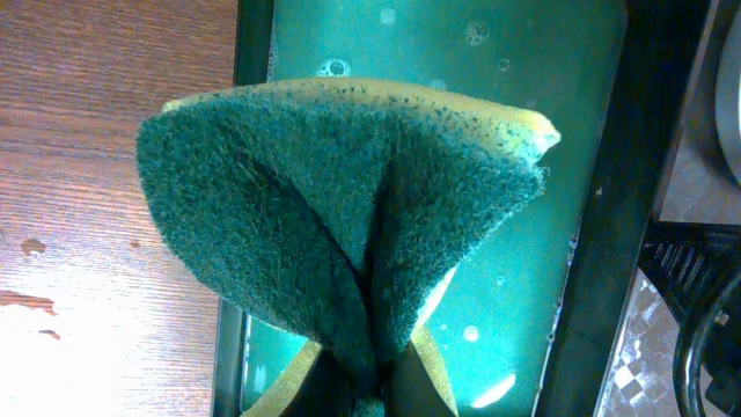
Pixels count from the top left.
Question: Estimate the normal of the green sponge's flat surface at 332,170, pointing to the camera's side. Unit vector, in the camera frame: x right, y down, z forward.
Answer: [-0.01, 0.26, -0.97]

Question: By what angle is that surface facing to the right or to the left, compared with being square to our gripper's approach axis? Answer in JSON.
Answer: {"direction": "none", "degrees": 0}

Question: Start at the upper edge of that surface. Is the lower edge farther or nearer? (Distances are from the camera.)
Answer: farther

